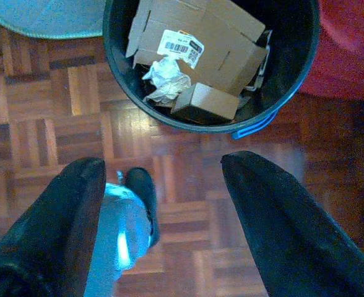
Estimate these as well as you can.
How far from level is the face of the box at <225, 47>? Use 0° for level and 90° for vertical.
46 degrees.
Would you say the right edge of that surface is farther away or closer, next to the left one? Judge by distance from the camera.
Closer.
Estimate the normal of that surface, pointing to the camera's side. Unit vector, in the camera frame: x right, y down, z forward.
x=-0.68, y=0.27, z=-0.68
